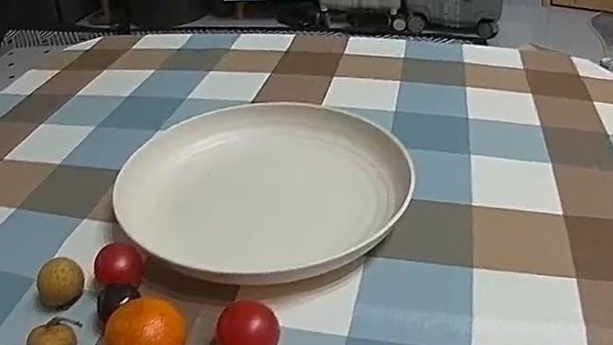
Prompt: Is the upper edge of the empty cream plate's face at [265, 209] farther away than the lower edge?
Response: yep

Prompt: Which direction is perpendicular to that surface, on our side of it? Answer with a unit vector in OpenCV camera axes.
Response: (-0.02, -0.83, -0.56)

